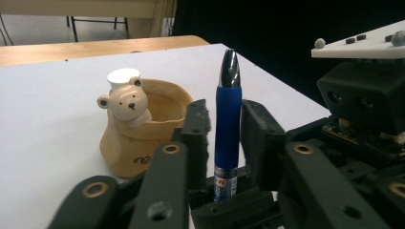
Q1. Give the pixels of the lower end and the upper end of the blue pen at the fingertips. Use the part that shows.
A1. (225, 201) and (231, 49)

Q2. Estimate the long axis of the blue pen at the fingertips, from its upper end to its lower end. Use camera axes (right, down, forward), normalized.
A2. [-0.04, 1.00, 0.01]

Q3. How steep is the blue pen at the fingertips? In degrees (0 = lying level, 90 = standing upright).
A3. 50 deg

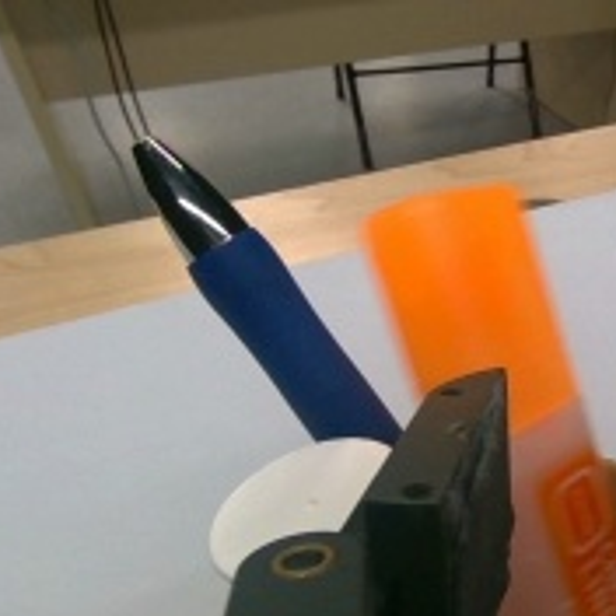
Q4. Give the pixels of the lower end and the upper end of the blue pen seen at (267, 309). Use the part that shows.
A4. (373, 454) and (144, 140)

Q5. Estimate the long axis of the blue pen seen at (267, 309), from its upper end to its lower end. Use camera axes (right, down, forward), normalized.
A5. [0.55, 0.84, 0.00]

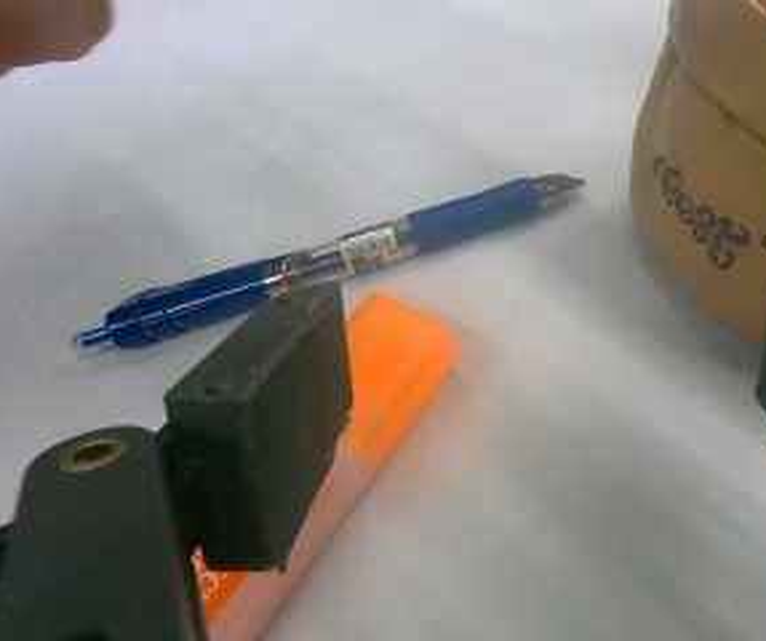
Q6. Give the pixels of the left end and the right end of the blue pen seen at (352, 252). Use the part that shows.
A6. (76, 341) and (583, 179)

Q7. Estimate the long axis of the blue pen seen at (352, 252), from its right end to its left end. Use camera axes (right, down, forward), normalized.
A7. [-0.94, 0.32, 0.10]

